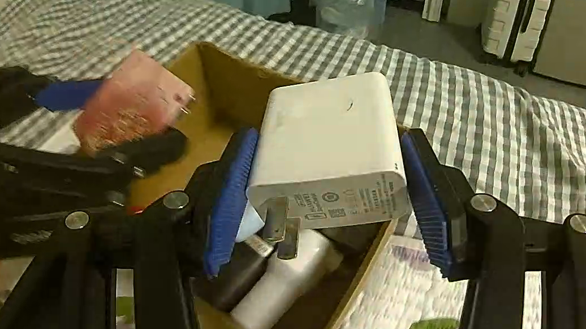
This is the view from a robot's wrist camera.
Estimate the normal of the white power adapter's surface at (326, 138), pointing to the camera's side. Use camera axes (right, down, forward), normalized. [-0.26, -0.61, -0.75]
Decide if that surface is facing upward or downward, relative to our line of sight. Upward
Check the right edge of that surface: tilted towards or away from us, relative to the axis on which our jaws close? Towards us
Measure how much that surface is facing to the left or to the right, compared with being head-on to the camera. To the left by 15°
